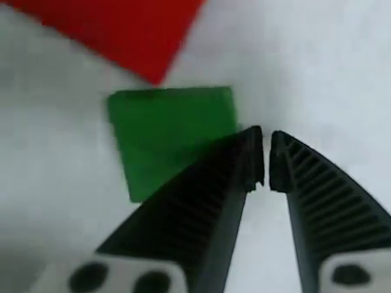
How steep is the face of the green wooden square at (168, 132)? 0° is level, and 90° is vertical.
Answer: 2 degrees
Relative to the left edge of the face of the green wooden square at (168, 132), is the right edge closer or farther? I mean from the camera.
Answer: closer
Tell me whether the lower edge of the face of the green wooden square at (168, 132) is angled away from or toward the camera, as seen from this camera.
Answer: away from the camera
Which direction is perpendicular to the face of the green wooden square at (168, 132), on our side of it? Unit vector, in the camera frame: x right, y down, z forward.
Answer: x=-0.17, y=0.44, z=-0.88
